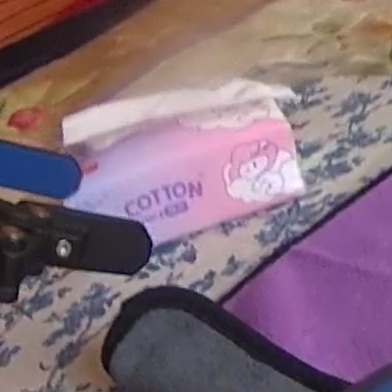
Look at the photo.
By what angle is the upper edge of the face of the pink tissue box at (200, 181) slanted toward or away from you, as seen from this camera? toward me by 22 deg
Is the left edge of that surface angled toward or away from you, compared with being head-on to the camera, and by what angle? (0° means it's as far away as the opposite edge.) toward me by 4 deg
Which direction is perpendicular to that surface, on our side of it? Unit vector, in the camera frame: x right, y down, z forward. [0.07, 0.39, -0.92]
